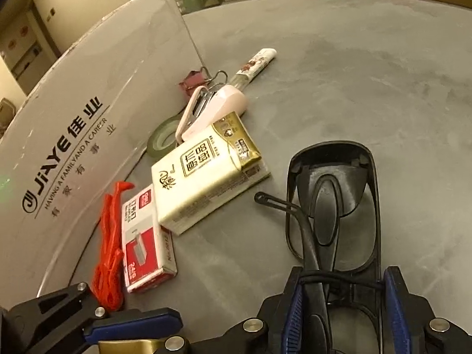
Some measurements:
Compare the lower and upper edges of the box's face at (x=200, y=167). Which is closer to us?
lower

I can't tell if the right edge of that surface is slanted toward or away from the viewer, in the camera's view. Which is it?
toward

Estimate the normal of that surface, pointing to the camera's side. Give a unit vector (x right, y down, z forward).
(-0.40, -0.50, -0.76)

